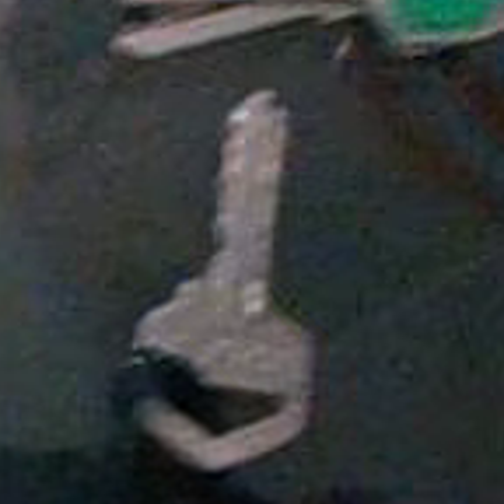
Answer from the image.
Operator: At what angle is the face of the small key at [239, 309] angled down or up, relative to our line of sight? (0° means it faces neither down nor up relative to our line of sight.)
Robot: up by 7 deg
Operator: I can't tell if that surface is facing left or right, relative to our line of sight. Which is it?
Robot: right
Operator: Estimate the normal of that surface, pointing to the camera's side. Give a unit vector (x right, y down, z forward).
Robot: [0.25, -0.16, -0.95]
